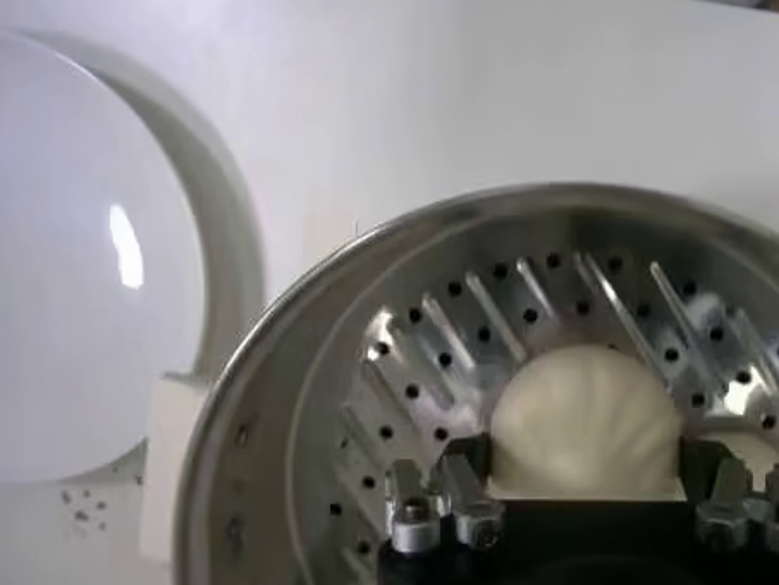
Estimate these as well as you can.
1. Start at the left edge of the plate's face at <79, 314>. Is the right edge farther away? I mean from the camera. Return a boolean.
False
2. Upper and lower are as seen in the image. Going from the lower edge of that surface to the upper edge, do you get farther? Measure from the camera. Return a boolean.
False
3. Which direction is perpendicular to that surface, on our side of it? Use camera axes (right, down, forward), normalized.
(-0.36, 0.11, -0.93)
